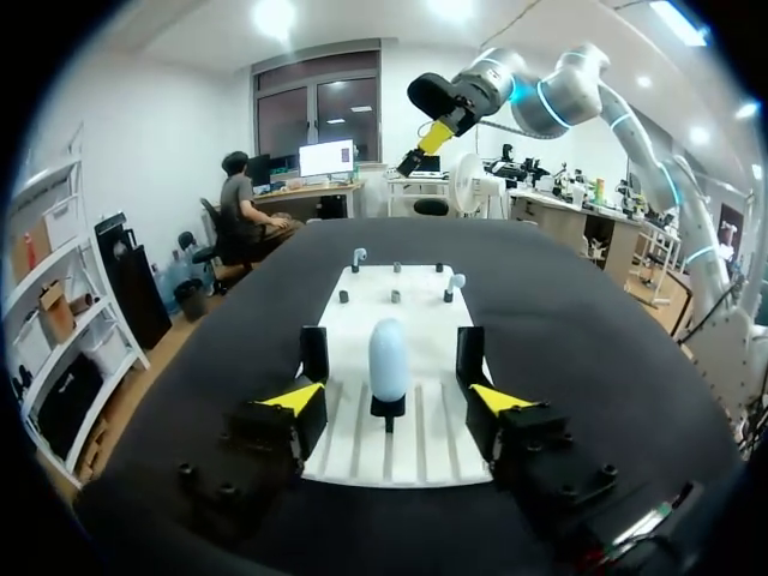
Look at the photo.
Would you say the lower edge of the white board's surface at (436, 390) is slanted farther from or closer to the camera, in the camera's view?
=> closer to the camera
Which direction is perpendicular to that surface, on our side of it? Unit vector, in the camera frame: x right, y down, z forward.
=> x=-0.04, y=-0.88, z=-0.47
